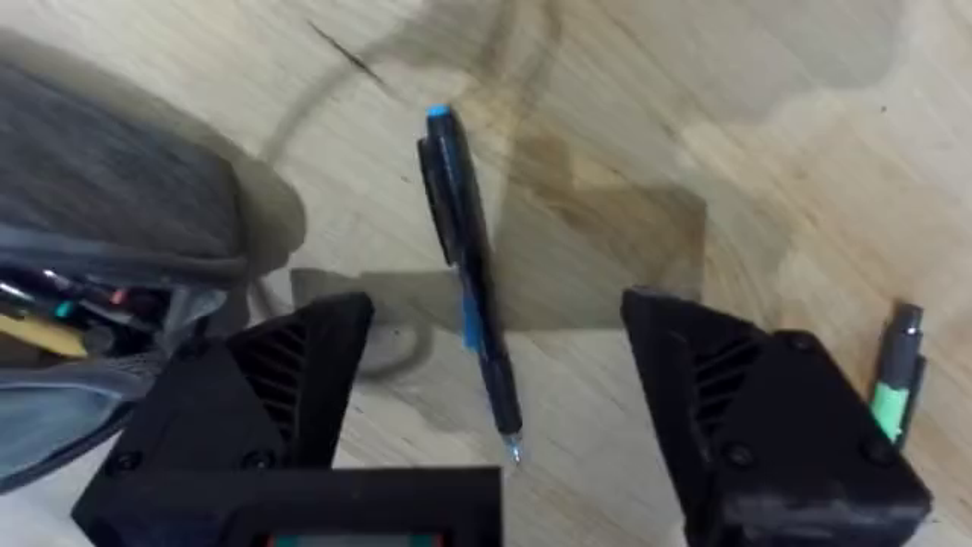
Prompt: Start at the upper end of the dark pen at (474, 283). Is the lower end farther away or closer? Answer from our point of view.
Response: farther away

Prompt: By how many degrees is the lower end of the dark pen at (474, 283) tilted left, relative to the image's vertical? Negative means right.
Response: -14

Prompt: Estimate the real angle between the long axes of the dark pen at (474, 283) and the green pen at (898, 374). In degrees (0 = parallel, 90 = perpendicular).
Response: 9°

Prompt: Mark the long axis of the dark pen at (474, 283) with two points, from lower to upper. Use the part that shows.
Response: (518, 462) and (430, 107)

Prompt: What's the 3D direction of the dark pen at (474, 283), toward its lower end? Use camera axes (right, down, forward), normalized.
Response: (0.22, 0.92, 0.33)

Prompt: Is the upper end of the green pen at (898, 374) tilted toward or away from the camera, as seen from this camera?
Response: toward

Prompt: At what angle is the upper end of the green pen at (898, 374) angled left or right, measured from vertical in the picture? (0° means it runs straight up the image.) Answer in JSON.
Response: {"direction": "right", "degrees": 7}

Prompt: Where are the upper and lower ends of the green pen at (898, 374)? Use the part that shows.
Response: (907, 304) and (889, 446)

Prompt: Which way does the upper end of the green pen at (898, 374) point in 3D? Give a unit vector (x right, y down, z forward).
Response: (-0.08, -0.96, -0.27)

